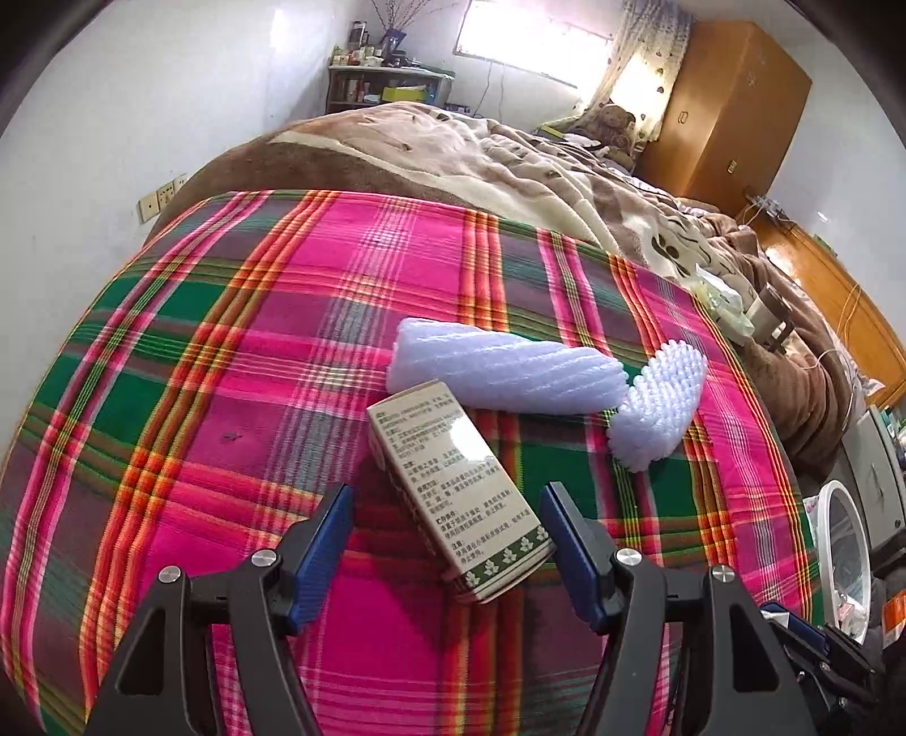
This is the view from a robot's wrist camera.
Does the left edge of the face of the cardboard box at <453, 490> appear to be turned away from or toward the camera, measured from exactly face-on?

Toward.

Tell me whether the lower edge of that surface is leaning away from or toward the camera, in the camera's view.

Toward.

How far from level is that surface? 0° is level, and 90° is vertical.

6°.

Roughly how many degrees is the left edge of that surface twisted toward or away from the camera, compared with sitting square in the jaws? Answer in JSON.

{"direction": "toward", "degrees": 7}

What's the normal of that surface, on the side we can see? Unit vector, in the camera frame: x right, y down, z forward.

[0.14, -0.62, -0.77]

